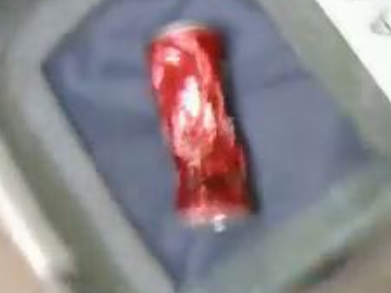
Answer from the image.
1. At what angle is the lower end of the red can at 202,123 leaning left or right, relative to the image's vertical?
right by 12 deg
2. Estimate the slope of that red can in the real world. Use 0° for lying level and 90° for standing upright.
3 deg
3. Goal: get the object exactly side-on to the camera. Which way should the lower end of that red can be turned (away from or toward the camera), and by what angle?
turn it away from the camera by 10 deg
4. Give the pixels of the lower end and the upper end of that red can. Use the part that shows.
225,225 and 182,21
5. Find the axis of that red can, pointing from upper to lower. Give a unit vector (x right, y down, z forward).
x=0.22, y=0.96, z=-0.14
